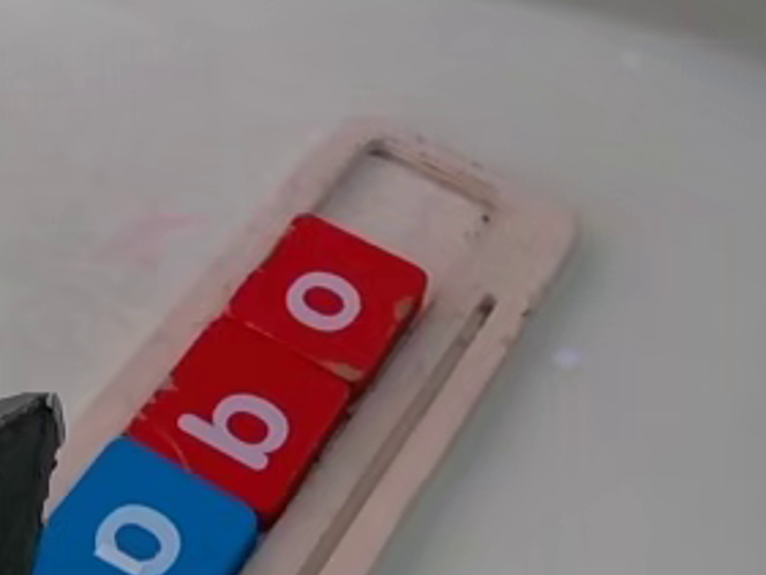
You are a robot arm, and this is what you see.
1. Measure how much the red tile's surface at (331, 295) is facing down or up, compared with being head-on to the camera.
34 deg up
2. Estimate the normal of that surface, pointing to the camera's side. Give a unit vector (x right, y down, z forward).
(0.13, -0.57, -0.81)
